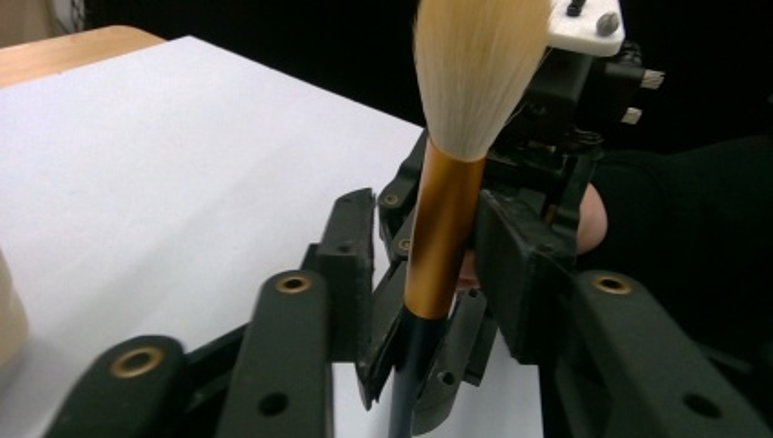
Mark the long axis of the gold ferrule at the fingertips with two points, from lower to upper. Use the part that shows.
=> 424,318 and 459,146
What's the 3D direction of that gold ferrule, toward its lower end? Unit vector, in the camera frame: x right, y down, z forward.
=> [-0.11, 0.89, 0.45]
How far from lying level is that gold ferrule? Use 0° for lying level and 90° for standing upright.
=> 74 degrees
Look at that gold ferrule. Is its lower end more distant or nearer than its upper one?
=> more distant
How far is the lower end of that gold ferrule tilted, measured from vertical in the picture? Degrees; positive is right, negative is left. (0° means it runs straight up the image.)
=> -11
